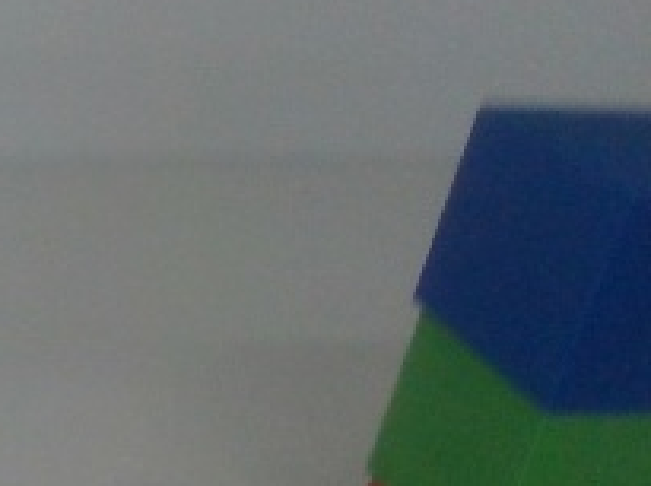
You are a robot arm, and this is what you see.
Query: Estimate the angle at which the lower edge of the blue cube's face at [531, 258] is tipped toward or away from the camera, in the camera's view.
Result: 4° toward
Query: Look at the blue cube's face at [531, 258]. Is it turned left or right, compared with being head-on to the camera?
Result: left
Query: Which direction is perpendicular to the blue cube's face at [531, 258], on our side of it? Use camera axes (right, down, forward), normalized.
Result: x=-0.82, y=-0.05, z=-0.58
